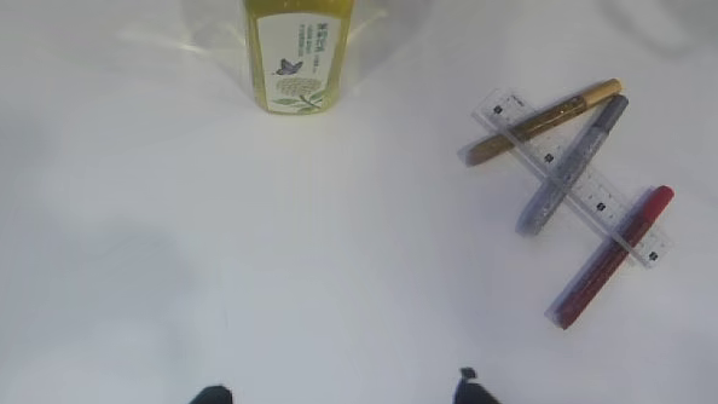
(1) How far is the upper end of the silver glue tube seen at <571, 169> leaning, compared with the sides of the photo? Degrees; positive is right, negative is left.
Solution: 36
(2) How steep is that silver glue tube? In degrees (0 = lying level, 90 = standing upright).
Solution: 3°.
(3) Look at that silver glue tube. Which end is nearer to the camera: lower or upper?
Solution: The lower end.
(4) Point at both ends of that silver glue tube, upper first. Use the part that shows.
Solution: <624, 97> and <523, 234>
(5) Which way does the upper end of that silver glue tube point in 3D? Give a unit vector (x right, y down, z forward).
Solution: (0.60, -0.76, 0.24)
